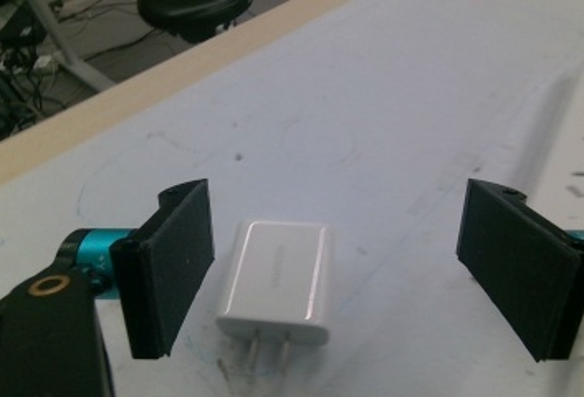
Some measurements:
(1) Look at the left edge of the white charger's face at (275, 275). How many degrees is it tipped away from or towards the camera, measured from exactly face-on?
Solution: away by 6°
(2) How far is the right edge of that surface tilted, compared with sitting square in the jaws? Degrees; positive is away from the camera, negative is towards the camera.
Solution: -2
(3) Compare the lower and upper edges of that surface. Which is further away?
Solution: upper
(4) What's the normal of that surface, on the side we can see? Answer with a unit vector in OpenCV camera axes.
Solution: [-0.06, -0.61, -0.79]
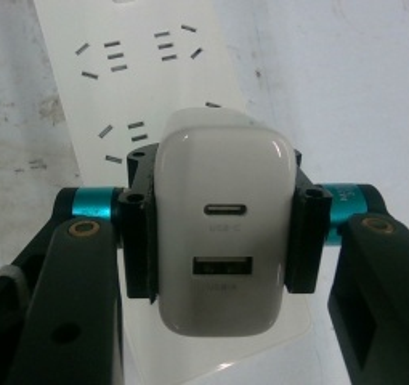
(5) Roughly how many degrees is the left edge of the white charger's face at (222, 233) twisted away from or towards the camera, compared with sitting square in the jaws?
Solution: 0°
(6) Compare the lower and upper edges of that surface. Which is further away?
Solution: lower
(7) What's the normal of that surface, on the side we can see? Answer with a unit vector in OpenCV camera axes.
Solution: [0.07, 0.27, -0.96]
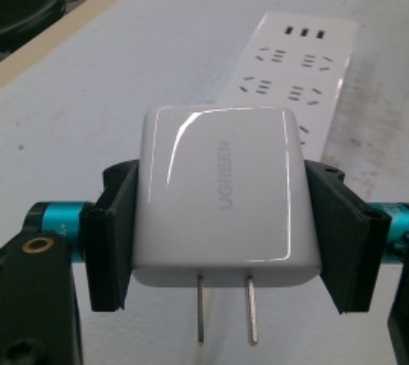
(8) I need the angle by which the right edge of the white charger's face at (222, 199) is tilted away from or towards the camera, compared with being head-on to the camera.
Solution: away by 4°
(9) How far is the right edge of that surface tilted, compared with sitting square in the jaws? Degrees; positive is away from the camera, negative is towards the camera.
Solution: -2
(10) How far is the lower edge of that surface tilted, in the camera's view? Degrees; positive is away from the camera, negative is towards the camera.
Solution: -24
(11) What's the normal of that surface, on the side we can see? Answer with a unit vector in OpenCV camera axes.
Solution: [0.01, -0.45, -0.89]
